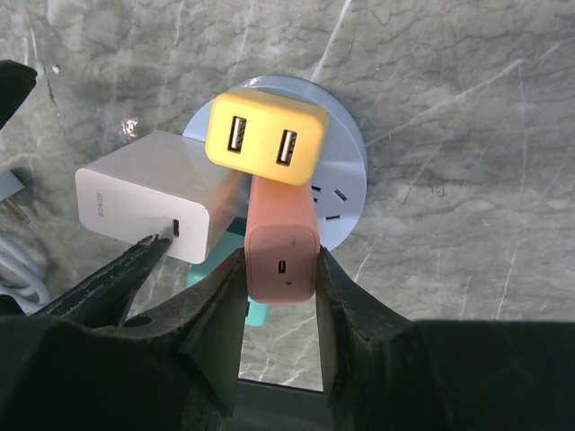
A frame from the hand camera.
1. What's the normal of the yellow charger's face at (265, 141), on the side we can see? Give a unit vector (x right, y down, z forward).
x=-0.14, y=0.38, z=-0.92
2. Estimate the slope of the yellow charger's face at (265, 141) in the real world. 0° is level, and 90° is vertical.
7°
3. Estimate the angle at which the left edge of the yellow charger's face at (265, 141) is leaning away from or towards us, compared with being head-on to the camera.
away by 12°
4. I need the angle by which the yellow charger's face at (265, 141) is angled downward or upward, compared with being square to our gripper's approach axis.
up by 28°
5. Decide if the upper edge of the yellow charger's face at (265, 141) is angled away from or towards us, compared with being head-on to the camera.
towards
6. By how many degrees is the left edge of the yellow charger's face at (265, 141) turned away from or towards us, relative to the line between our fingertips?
away by 6°
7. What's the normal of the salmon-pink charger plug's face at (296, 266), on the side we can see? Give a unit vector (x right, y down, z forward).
x=0.01, y=0.55, z=-0.84
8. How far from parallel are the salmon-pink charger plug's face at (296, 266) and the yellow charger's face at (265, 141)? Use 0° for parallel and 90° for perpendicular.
14°
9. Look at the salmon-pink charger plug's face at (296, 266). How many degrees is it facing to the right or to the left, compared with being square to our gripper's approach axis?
right by 2°
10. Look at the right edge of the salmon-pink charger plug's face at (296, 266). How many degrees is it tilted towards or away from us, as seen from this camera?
away by 3°
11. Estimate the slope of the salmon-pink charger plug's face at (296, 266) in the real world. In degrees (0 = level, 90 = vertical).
12°
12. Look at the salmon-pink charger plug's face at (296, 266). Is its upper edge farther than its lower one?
no
